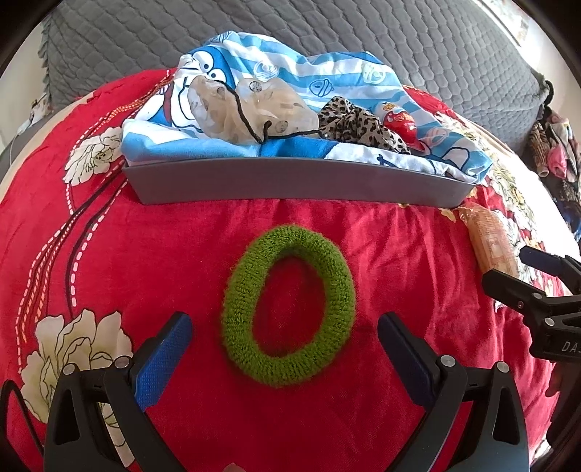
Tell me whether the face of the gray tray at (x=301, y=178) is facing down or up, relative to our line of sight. Down.
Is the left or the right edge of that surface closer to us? The left edge.
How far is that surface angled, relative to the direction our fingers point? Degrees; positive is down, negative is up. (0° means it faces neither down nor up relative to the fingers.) 45
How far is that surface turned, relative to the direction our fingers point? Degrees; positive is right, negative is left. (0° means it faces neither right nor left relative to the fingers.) 6
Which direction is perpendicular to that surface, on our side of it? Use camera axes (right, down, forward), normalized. x=0.09, y=0.84, z=-0.54
